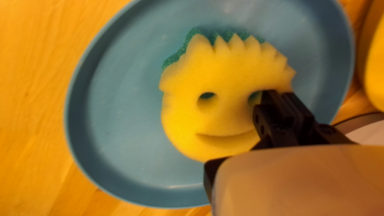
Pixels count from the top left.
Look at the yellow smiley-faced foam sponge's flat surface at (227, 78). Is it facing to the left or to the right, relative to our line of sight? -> to the right
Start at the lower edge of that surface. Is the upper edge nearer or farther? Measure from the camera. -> nearer
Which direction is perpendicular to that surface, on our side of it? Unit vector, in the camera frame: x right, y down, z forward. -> x=0.14, y=0.51, z=-0.85
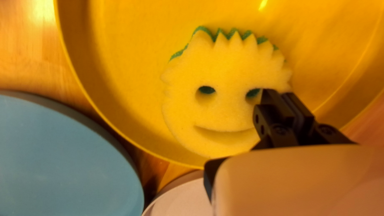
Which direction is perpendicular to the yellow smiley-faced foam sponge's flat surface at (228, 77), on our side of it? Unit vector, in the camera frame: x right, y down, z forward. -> x=-0.04, y=0.41, z=-0.91
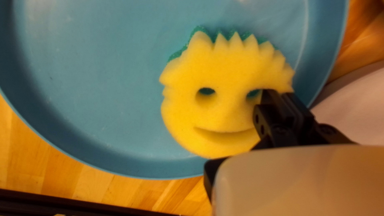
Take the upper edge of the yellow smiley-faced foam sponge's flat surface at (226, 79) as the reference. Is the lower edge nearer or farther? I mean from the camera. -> farther
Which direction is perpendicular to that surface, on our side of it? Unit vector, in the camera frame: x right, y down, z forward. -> x=0.04, y=0.48, z=-0.88
